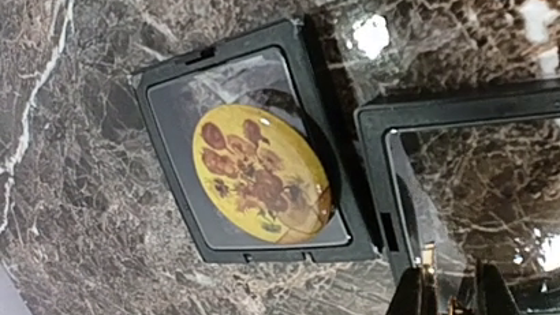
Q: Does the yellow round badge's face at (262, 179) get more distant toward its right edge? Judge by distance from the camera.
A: no
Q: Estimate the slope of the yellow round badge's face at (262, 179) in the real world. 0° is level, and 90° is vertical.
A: 6 deg
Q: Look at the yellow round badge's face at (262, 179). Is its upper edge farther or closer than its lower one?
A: closer
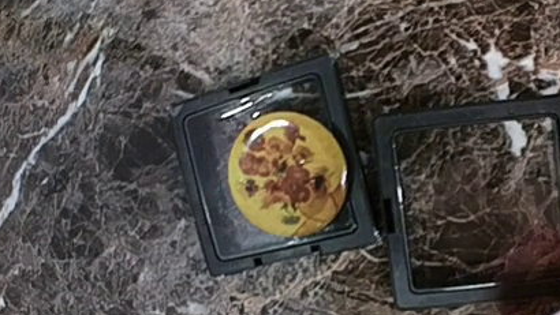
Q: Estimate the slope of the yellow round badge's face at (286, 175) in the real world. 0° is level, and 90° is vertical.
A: 7 deg
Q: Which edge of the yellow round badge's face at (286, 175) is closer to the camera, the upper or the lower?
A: upper
